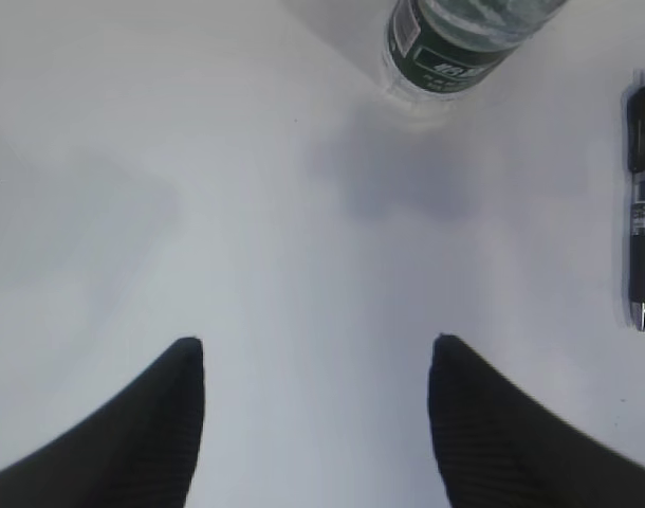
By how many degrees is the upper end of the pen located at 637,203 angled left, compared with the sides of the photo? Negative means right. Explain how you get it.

Ends: upper 635,73; lower 637,330
Result: 0

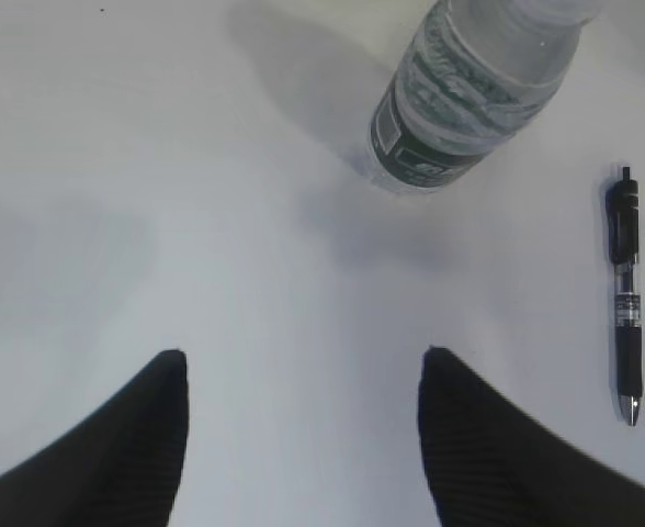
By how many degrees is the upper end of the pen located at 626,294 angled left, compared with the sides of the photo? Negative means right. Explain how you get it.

Ends: upper 622,167; lower 630,425
Result: 2

